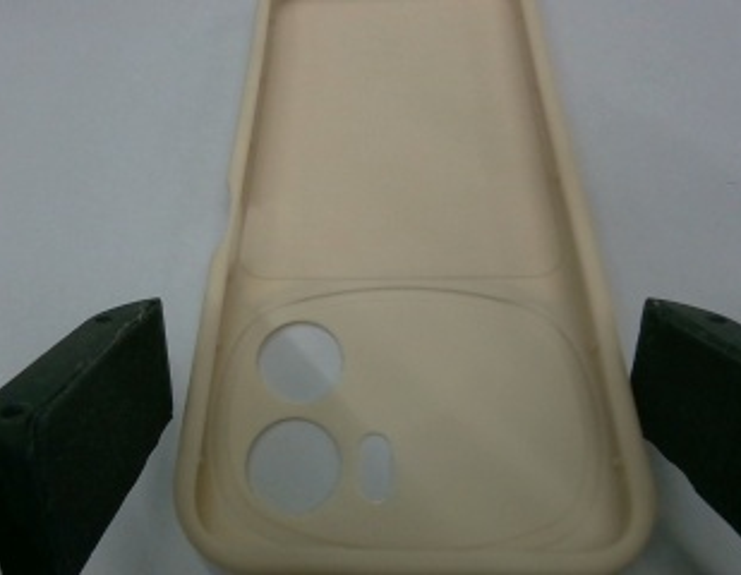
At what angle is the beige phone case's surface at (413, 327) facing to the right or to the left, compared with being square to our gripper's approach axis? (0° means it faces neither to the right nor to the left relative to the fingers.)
left by 6°
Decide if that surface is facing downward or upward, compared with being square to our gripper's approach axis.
up
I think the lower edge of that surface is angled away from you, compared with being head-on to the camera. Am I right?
no
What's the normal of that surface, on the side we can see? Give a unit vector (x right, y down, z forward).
(-0.04, -0.44, -0.90)
